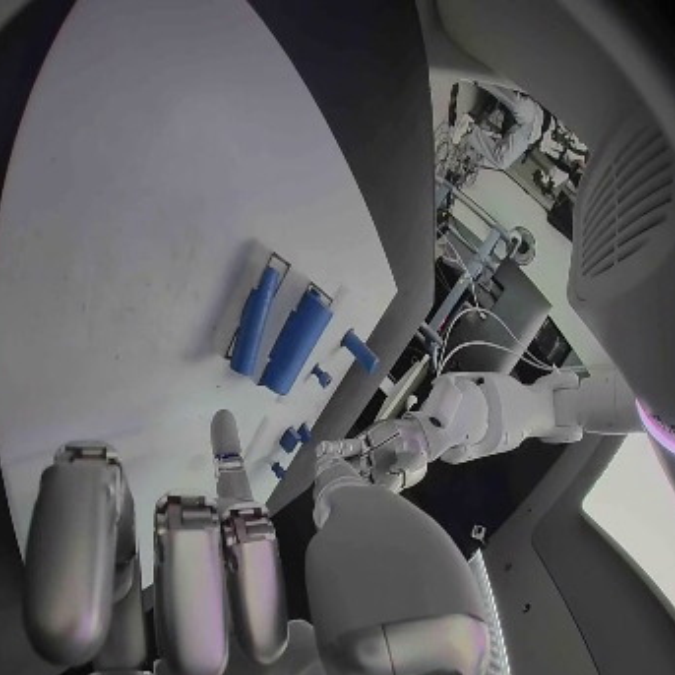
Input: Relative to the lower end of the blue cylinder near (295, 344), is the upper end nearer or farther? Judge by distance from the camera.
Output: Nearer.
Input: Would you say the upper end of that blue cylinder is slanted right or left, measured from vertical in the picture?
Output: Right.
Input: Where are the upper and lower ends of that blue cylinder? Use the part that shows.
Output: (321, 296) and (270, 392)
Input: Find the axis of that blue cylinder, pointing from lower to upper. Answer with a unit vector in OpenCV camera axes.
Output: x=0.59, y=-0.80, z=-0.10
